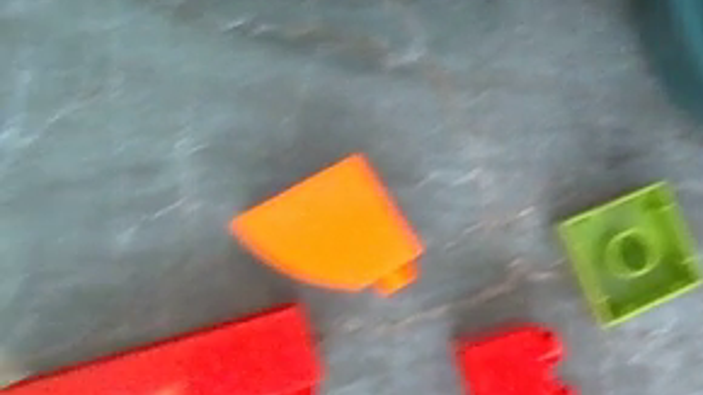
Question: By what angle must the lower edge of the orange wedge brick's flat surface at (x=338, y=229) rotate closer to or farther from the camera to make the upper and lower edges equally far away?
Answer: Turn it 1° farther from the camera

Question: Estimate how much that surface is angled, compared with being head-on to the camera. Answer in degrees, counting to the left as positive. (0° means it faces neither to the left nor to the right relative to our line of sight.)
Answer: 0

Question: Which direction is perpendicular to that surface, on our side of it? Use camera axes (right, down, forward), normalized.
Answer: (0.02, -0.04, -1.00)

